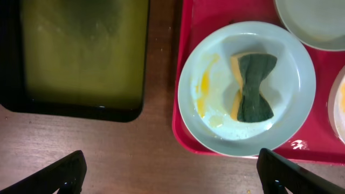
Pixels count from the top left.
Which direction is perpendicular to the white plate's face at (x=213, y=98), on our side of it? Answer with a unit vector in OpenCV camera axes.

[-0.02, 0.19, -0.98]

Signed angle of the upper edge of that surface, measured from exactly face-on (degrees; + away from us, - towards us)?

-12

